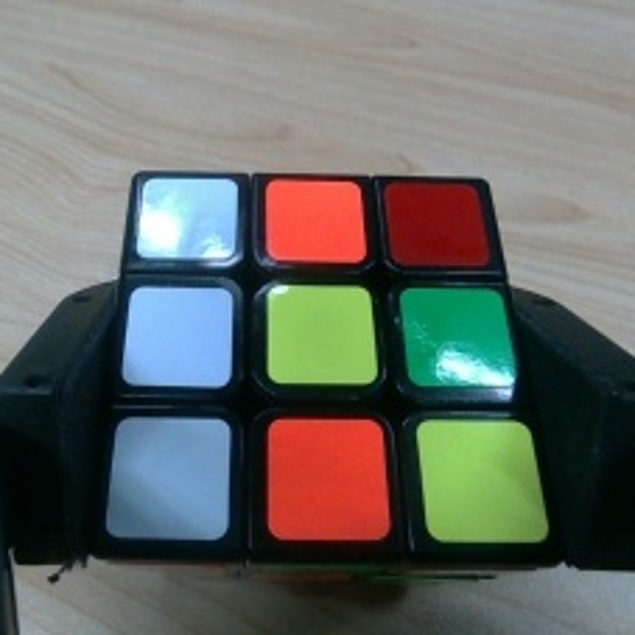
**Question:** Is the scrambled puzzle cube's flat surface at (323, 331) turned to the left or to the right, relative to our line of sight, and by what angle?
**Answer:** right by 7 degrees

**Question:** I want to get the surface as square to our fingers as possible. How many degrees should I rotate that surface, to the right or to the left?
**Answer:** turn it right by 1 degree

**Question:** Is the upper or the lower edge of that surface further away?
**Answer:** upper

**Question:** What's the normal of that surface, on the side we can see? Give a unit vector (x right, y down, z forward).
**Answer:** [0.10, -0.43, -0.90]

